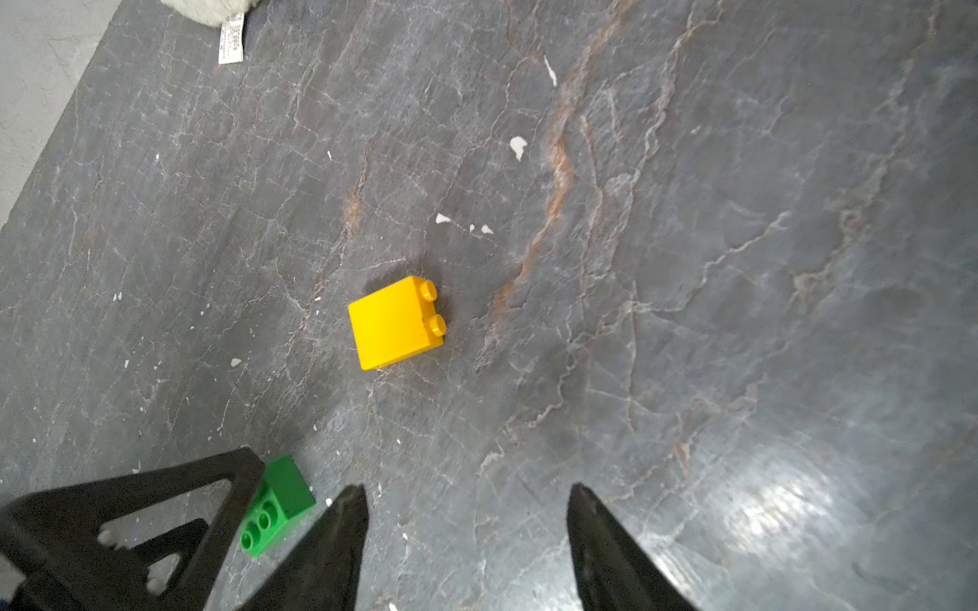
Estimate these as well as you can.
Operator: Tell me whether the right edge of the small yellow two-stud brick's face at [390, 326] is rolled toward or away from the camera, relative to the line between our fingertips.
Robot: toward the camera
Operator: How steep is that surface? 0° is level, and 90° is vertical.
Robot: 1°
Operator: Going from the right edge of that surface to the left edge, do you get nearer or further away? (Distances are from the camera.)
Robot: further away
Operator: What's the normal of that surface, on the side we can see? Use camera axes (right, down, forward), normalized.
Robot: [-0.29, -0.06, -0.95]
